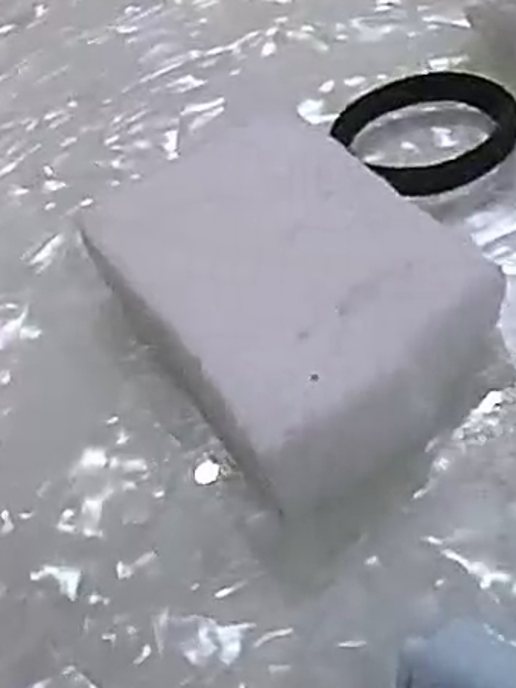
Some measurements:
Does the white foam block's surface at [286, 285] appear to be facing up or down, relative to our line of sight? Up
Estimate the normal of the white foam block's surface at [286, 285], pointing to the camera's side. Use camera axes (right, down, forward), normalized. [-0.26, -0.66, -0.70]
